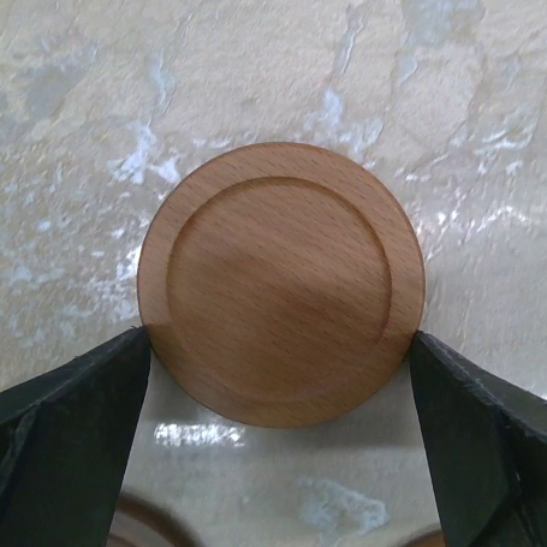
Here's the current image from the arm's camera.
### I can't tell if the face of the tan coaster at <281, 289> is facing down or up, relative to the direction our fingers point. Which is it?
up

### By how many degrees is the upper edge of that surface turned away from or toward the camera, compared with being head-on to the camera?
8 deg toward the camera

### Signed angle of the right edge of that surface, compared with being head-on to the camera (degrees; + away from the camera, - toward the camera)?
-4

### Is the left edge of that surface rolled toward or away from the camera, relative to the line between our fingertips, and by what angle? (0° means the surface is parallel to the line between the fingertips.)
2 deg away from the camera

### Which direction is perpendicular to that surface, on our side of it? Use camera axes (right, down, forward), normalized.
x=-0.09, y=0.10, z=-0.99

